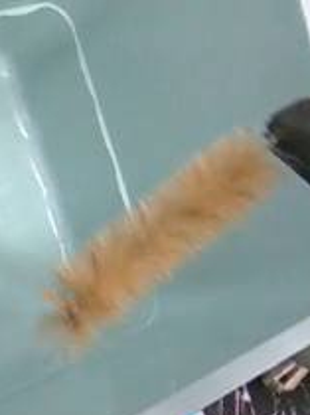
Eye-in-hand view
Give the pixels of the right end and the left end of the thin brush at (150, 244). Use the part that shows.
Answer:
(269, 145) and (47, 331)
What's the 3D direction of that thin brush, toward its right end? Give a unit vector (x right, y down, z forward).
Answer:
[0.68, -0.59, 0.44]
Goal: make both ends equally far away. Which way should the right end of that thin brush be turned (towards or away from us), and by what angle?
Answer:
Turn it towards us by 25°
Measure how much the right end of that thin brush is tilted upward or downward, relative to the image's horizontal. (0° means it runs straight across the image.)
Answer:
Up by 40°
